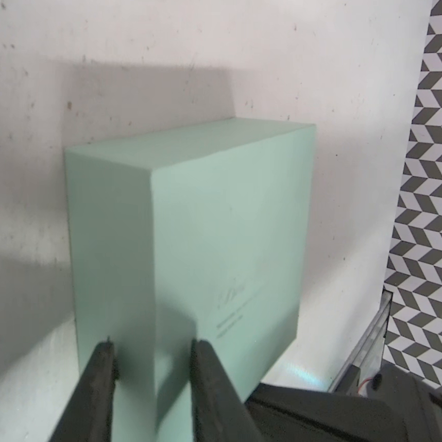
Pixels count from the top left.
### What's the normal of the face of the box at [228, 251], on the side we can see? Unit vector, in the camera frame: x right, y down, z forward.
(0.83, 0.30, -0.48)

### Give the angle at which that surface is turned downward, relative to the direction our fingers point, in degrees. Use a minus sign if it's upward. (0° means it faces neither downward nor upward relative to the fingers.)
-12

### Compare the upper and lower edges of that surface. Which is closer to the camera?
upper

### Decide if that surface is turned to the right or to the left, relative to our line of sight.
right

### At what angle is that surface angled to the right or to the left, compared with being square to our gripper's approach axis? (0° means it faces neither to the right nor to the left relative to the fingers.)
42 degrees right

